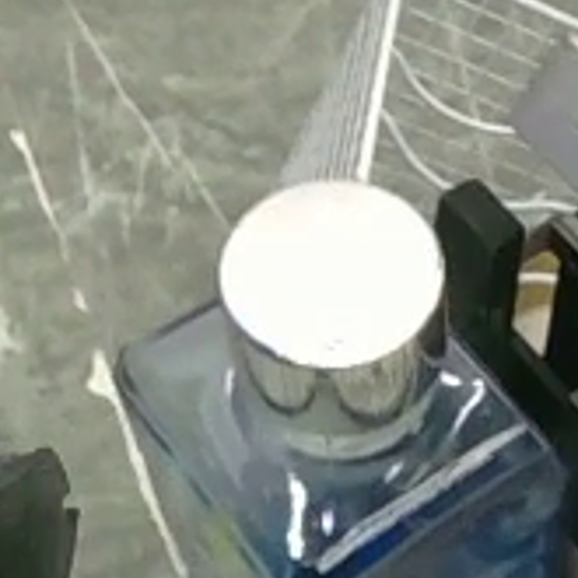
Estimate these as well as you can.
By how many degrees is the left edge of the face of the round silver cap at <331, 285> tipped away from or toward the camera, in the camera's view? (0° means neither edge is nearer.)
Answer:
0 degrees.
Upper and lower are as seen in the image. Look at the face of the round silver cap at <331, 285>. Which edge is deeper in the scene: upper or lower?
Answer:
The upper edge.
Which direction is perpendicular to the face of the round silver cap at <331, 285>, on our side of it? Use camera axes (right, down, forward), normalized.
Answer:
(-0.02, -0.53, -0.85)
